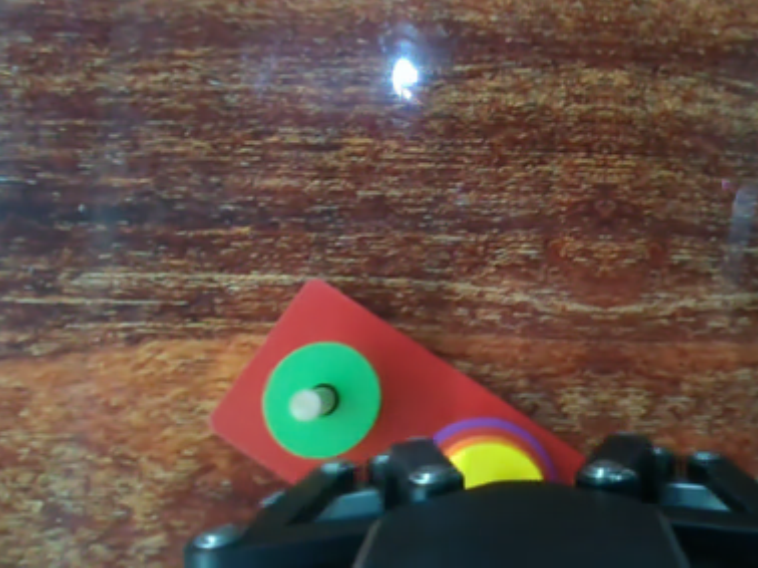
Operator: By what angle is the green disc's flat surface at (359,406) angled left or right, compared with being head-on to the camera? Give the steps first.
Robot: Normal (right, down, forward): x=0.03, y=-0.12, z=-0.99
Result: Right by 1°
